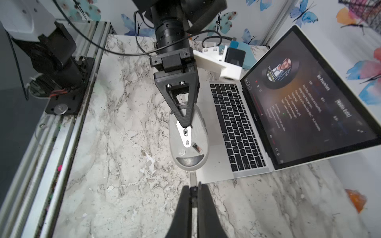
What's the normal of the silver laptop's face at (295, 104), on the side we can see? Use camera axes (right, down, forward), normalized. [-0.89, -0.09, -0.45]
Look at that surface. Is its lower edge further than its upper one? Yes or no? no
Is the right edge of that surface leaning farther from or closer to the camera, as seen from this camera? closer to the camera
